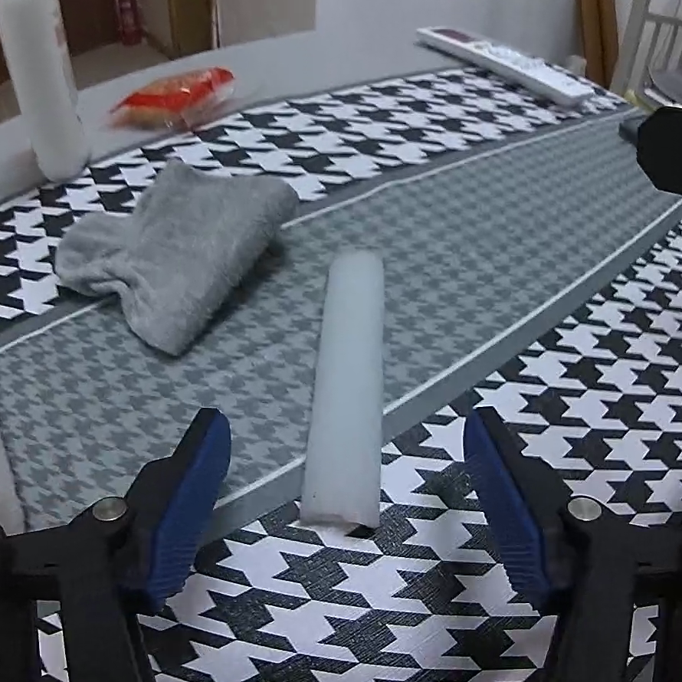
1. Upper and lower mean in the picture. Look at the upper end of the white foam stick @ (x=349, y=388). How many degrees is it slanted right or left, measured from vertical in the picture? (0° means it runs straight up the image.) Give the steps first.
Ends: upper (x=359, y=250); lower (x=337, y=525)
Result: right by 5 degrees
